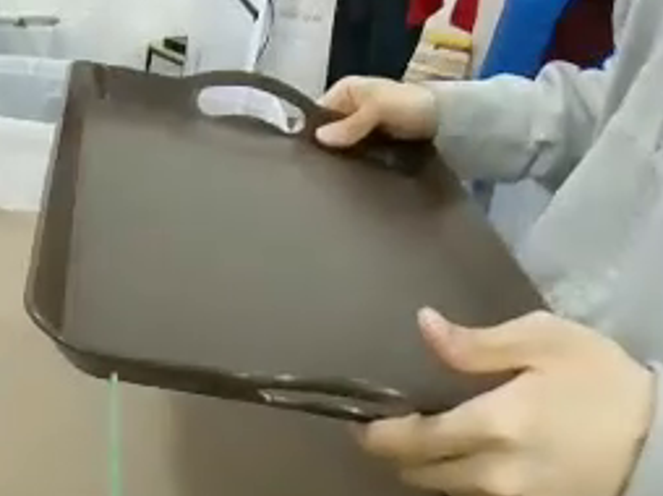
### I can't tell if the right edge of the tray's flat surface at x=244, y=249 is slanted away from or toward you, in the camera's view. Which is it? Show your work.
Normal (right, down, forward): (0.30, -0.86, -0.40)
Result: away from me

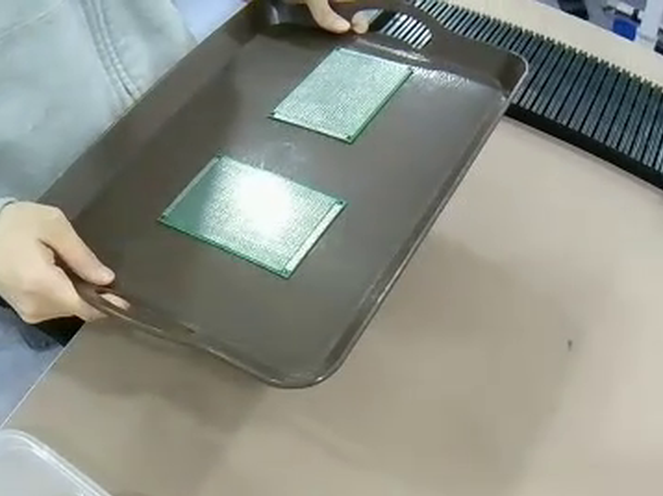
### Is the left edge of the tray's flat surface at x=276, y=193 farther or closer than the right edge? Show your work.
Normal (right, down, forward): (-0.10, -0.63, -0.77)
Result: farther

